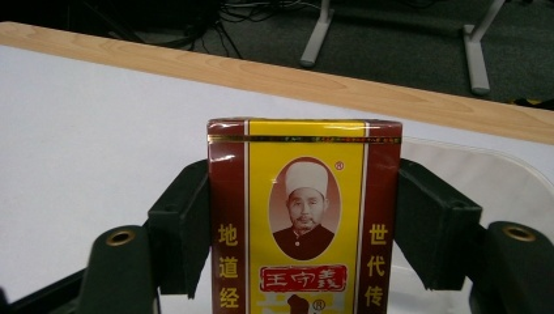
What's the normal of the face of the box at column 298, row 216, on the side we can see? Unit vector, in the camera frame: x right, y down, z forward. (0.01, 0.13, -0.99)
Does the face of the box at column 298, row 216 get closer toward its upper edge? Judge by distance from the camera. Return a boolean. True
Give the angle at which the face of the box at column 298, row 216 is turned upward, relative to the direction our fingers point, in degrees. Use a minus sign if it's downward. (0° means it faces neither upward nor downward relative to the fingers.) 11
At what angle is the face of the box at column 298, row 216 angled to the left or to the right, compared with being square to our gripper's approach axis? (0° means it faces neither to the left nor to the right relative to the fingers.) 0 degrees.
